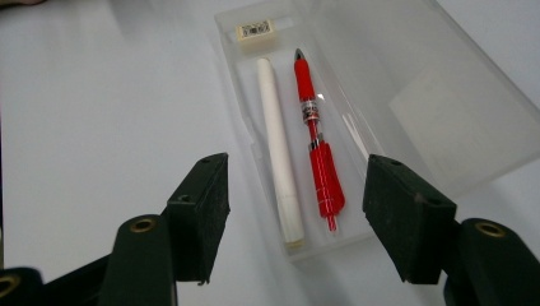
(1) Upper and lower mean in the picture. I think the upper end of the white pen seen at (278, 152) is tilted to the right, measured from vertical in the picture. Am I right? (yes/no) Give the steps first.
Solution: Ends: upper (262, 57); lower (295, 246)
Result: No.
